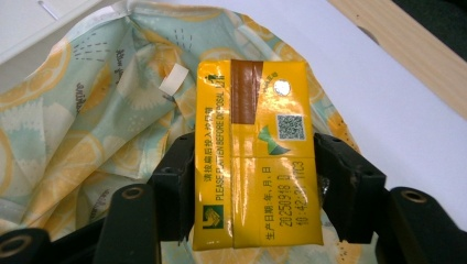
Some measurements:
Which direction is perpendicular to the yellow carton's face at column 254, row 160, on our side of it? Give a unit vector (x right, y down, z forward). (0.04, -0.25, -0.97)
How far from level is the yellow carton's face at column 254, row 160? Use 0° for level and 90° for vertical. 7 degrees
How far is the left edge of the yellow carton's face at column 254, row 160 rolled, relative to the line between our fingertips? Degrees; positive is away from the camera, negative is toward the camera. -2
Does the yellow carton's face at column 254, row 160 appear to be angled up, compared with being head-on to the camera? yes
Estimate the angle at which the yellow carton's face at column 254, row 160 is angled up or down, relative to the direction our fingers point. up by 33 degrees
